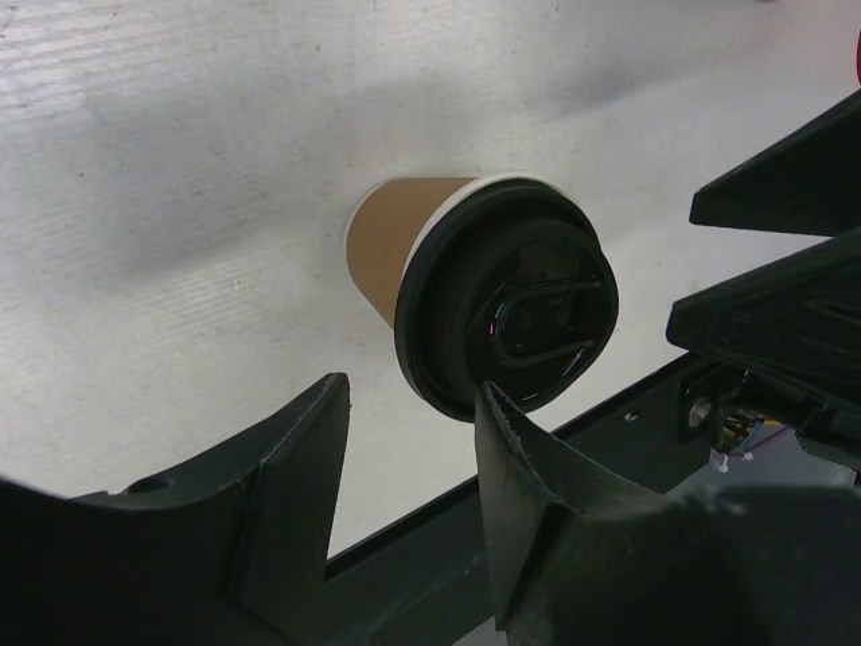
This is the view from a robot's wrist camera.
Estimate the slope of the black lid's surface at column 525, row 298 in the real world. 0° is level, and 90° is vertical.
1 deg

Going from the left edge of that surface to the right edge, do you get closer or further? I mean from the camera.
further

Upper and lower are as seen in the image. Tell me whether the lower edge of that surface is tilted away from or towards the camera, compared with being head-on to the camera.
away

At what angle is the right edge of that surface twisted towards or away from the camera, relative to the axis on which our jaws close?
32 deg away

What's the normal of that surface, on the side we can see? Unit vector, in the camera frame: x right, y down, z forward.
(0.51, 0.33, -0.79)

